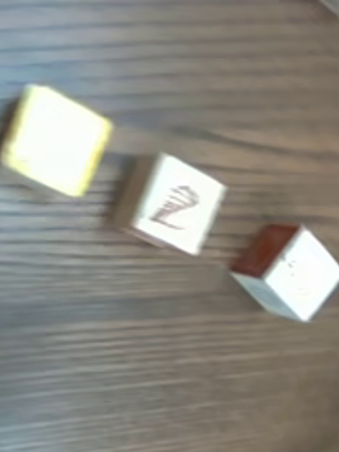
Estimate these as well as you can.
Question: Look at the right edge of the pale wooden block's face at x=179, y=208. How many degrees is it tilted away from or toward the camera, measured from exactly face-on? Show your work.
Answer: Normal (right, down, forward): [0.49, 0.04, -0.87]
Result: away by 30 degrees

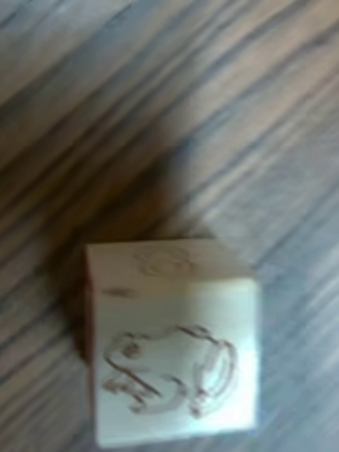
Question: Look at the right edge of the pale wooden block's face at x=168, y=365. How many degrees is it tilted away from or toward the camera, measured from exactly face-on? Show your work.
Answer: Normal (right, down, forward): [0.19, 0.25, -0.95]
Result: away by 12 degrees

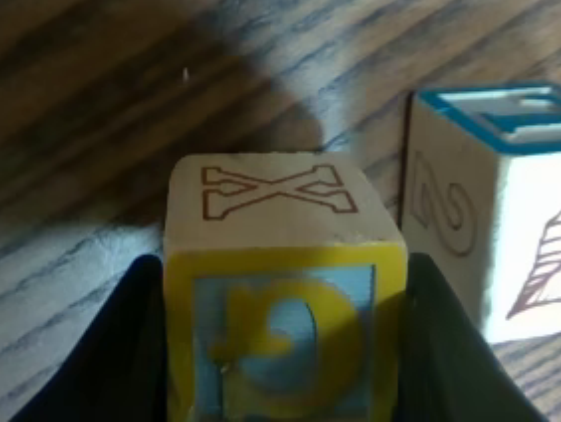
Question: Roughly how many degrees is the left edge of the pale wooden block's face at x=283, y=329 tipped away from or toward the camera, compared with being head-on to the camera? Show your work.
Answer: Normal (right, down, forward): [0.09, 0.31, -0.95]
Result: toward by 6 degrees

